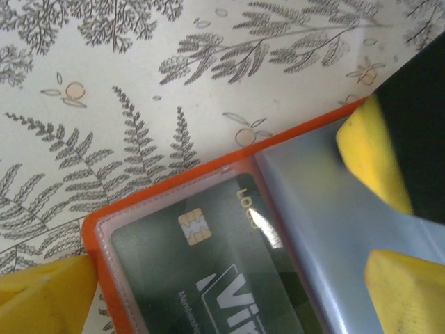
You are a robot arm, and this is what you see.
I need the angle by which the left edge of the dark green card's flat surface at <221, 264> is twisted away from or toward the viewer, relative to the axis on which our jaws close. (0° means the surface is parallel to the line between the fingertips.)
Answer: toward the viewer by 5°
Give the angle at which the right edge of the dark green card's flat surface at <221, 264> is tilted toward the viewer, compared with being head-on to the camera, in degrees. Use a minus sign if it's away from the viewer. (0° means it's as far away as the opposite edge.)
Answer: -4
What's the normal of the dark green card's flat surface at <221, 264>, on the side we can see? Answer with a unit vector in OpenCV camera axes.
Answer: (0.06, -0.15, -0.99)
